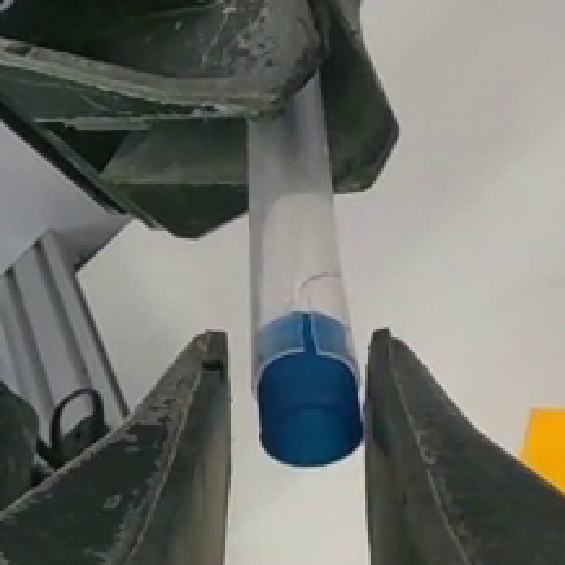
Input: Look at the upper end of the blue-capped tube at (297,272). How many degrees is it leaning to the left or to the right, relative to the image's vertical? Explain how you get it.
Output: Ends: upper (281,83); lower (314,463)
Result: 5° left
